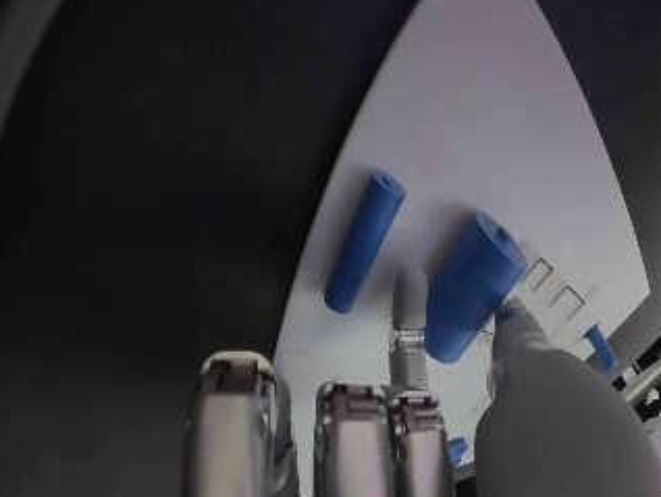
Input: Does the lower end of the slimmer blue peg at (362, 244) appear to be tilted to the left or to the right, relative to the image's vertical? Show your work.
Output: Ends: lower (334, 311); upper (393, 178)
Result: To the left
